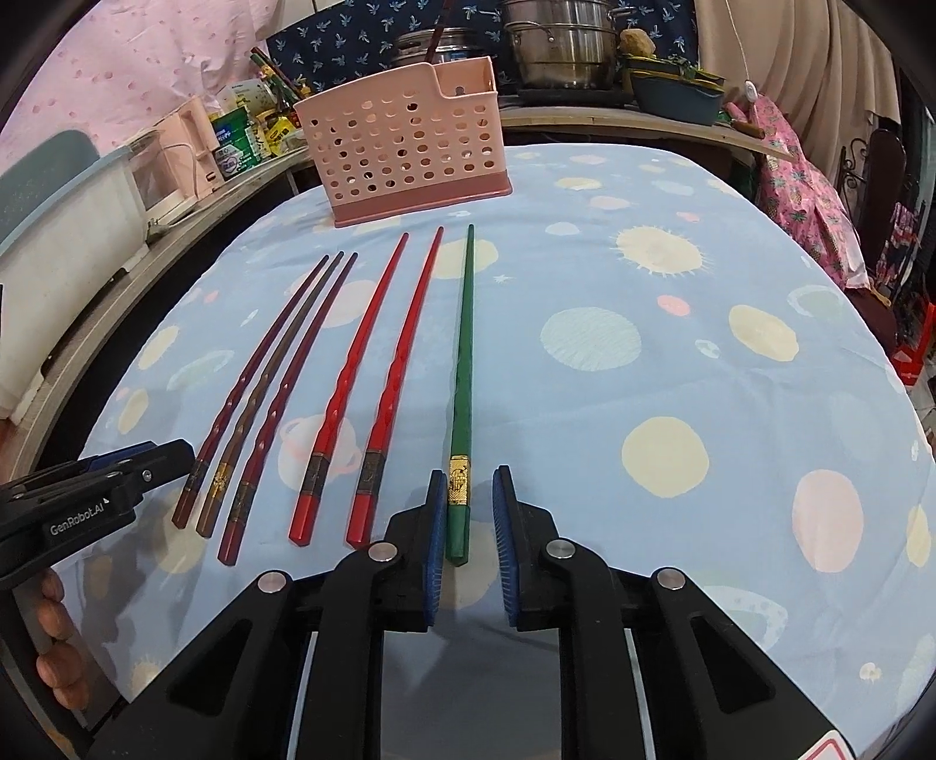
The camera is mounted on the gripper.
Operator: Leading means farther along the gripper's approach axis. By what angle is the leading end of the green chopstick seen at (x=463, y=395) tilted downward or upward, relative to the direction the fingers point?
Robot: Up by 35 deg
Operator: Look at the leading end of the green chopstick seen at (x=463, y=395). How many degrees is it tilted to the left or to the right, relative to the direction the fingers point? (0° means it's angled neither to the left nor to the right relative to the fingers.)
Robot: Right by 1 deg
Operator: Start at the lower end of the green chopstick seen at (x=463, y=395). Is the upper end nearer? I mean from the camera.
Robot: No
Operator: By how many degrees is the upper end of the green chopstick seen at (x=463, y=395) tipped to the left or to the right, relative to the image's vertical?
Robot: Right by 2 deg
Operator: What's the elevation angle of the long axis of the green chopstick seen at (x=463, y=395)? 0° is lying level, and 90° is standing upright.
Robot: 1 deg
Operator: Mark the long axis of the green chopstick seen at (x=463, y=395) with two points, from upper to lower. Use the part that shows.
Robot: (x=471, y=224) and (x=456, y=565)
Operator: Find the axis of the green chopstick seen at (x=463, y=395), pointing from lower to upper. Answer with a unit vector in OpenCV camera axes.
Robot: [0.02, -0.74, 0.67]
